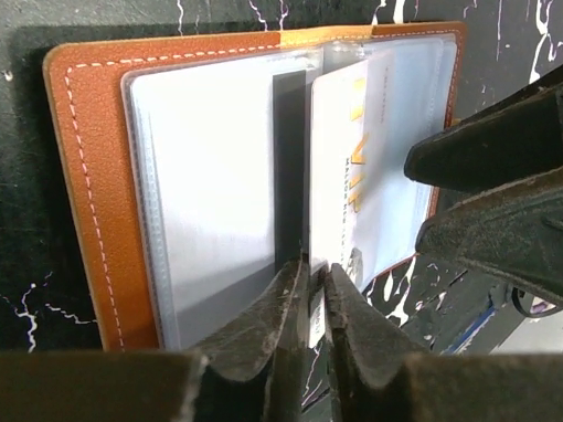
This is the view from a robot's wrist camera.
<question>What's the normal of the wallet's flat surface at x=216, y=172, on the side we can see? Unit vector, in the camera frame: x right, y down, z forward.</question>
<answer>x=0.66, y=0.33, z=-0.67</answer>
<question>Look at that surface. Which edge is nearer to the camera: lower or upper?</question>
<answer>Upper.</answer>
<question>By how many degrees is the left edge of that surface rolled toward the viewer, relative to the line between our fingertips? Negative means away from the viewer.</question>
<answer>46</answer>
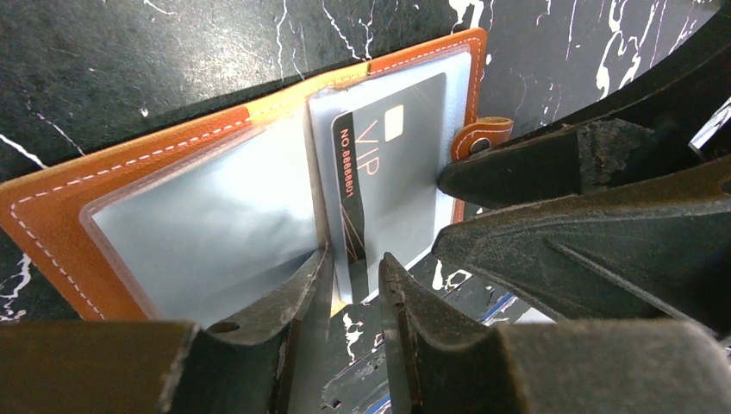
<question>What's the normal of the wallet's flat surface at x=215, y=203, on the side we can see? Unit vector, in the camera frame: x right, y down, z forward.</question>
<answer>x=0.59, y=0.37, z=-0.72</answer>
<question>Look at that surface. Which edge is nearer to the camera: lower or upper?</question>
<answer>Upper.</answer>
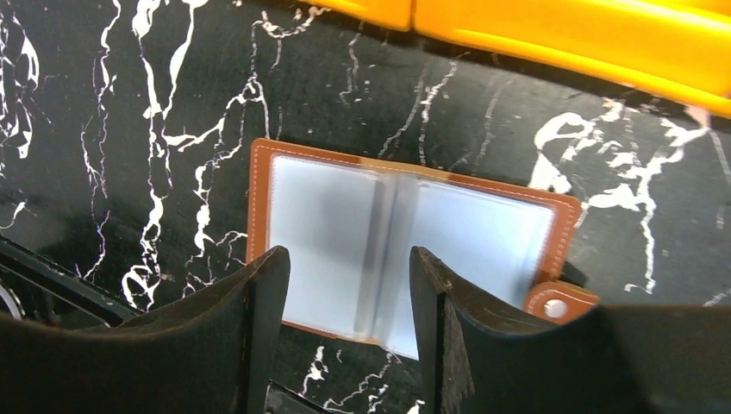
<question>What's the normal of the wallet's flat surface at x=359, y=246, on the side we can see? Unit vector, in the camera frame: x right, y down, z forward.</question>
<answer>x=-0.25, y=0.24, z=-0.94</answer>
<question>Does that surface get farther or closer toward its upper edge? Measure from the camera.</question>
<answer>Closer.</answer>
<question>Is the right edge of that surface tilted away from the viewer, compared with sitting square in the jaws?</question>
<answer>Nope.</answer>
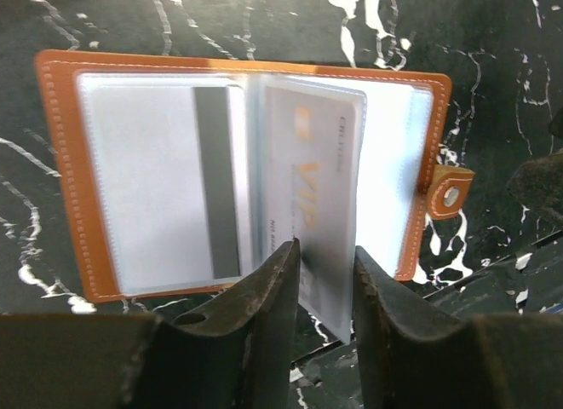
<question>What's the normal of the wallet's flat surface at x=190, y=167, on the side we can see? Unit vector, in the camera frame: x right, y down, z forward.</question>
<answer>x=0.11, y=0.36, z=-0.93</answer>
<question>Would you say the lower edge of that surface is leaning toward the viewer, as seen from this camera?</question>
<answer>Nope.</answer>
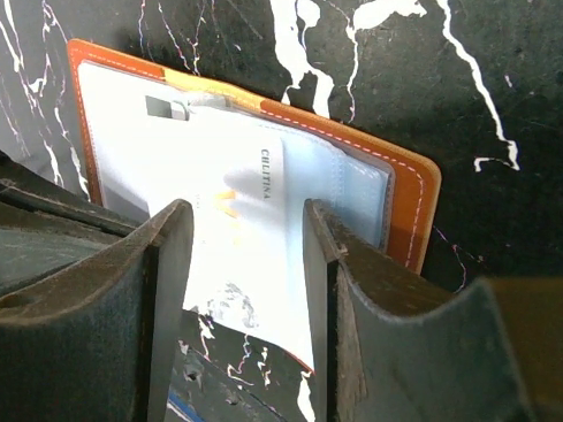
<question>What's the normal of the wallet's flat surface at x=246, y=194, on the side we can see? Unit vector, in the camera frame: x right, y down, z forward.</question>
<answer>x=-0.60, y=0.42, z=-0.68</answer>
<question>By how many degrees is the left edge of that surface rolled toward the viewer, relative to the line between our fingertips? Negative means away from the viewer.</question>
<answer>-39</answer>
